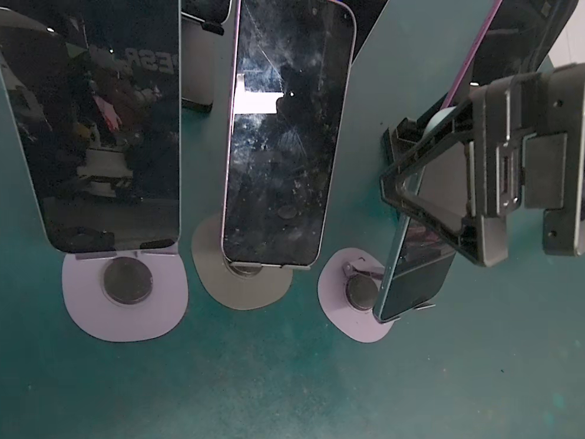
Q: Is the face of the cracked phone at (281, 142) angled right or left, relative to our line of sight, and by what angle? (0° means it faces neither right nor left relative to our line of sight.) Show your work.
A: Normal (right, down, forward): [0.34, 0.19, -0.92]
Result: 18° right
